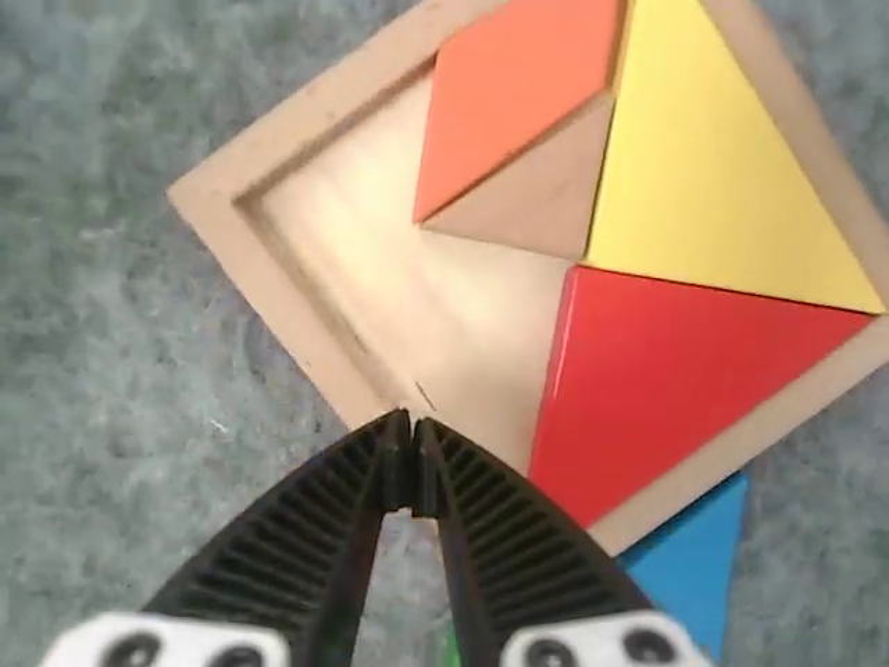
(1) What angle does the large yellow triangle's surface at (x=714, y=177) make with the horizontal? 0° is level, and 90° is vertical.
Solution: 1°
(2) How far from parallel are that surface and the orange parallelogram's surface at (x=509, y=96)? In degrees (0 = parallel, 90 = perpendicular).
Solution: 4°
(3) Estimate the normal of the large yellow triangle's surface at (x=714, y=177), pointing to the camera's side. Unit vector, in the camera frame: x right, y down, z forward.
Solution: [0.07, 0.09, -0.99]
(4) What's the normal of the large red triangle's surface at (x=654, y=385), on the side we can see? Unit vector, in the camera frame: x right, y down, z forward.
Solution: [0.06, 0.11, -0.99]
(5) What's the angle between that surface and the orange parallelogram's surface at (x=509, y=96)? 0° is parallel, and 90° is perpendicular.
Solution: 4°
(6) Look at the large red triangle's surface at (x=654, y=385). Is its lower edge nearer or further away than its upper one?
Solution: further away
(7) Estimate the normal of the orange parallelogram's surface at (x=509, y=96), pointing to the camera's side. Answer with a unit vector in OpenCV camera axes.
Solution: [0.00, 0.08, -1.00]
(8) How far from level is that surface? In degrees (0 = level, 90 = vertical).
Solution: 3°
